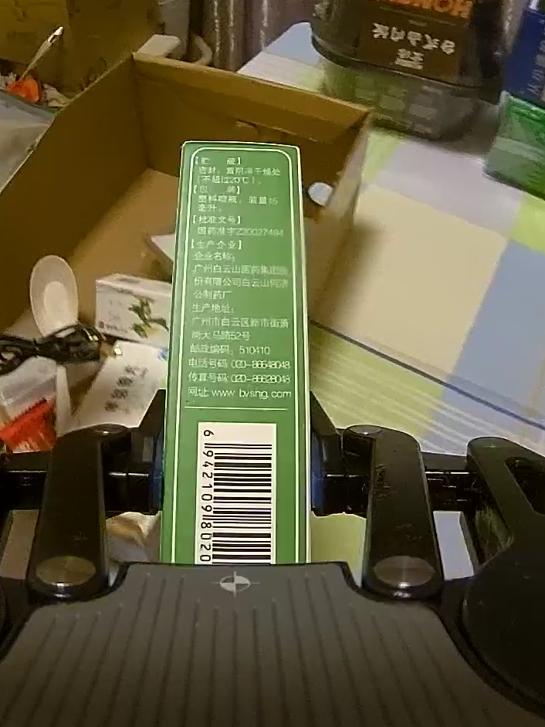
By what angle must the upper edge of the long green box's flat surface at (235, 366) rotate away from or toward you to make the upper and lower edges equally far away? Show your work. Normal (right, down, forward): (0.06, -0.27, -0.96)
Result: Turn it toward me by 15°
